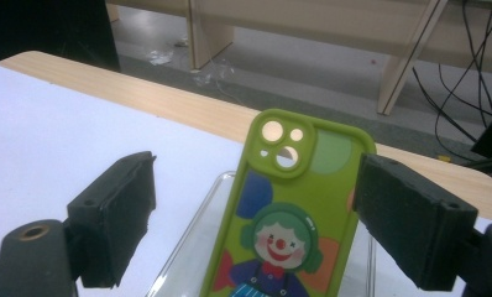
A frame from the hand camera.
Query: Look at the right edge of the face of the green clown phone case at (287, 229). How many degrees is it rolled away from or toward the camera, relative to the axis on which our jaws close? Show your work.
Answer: Normal (right, down, forward): x=-0.18, y=-0.16, z=-0.97
Line between the fingertips: x=1.00, y=0.01, z=0.07
Result: toward by 14°
